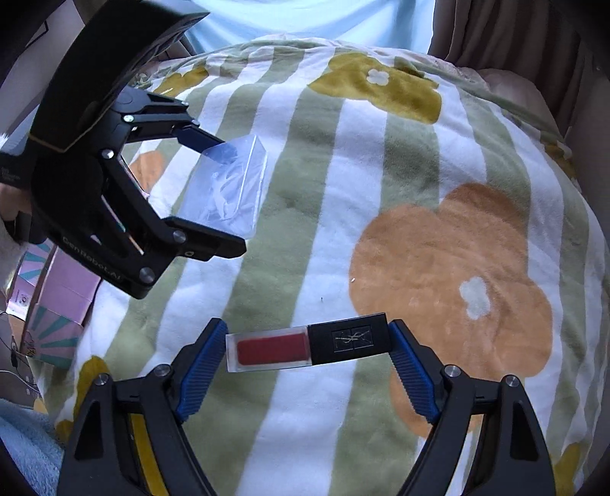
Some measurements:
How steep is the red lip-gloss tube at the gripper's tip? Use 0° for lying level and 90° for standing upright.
0°

